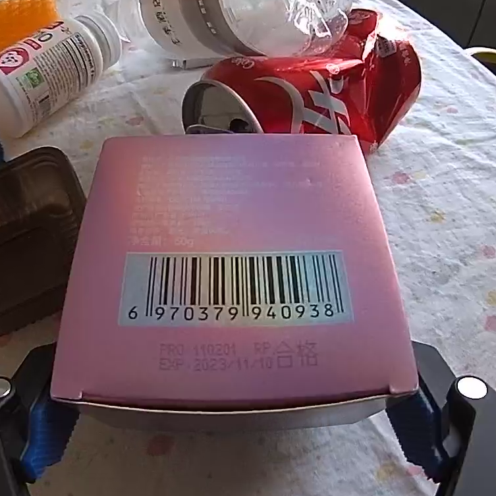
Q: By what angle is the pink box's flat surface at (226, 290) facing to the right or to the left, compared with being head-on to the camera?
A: 0 degrees
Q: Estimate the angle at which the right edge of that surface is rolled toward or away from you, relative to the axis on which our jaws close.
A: 1 degree toward me
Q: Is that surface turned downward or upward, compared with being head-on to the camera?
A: Upward
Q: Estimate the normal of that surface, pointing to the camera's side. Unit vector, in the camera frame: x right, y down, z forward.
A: x=0.04, y=-0.54, z=-0.84
